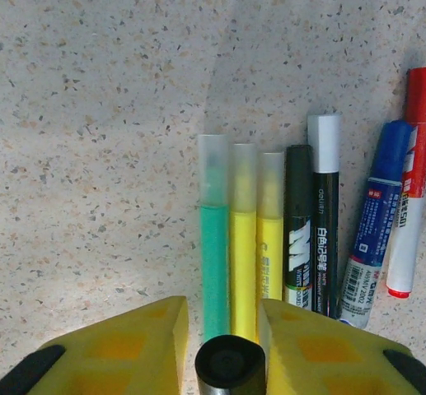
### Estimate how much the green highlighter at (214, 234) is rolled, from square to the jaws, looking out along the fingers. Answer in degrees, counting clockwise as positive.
-1

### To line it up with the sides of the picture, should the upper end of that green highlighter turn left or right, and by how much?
turn it 1 degree right

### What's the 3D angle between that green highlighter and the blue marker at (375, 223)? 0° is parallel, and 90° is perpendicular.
12 degrees

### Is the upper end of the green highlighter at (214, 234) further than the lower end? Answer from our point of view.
no

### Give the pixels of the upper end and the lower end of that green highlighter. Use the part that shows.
(213, 134) and (216, 340)

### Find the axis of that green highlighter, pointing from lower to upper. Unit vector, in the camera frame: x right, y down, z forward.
(-0.02, -0.97, -0.23)

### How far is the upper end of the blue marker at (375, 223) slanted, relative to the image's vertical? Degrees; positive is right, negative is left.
14

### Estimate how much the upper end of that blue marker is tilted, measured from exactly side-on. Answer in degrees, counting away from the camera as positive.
-8

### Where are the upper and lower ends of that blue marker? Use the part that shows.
(400, 120) and (349, 324)

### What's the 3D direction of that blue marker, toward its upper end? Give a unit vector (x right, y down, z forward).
(0.17, -0.98, -0.14)

